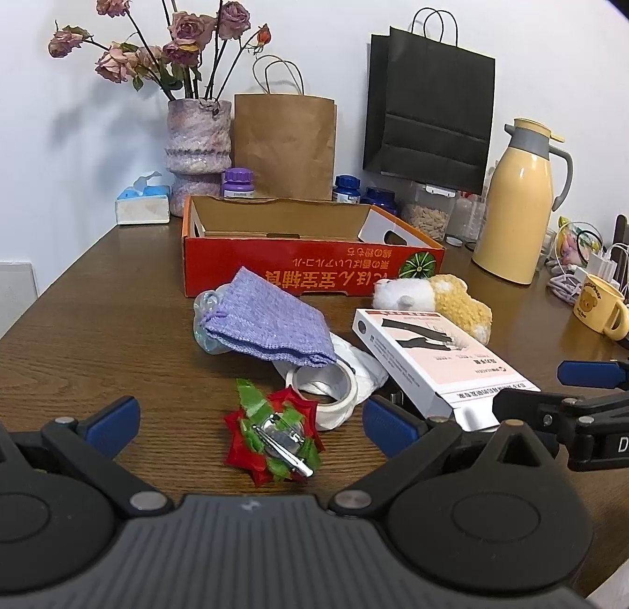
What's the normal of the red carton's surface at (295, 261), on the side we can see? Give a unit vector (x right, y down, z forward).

x=0.29, y=0.51, z=-0.81

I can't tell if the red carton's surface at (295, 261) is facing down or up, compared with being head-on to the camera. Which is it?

down

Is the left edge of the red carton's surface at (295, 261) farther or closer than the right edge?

closer

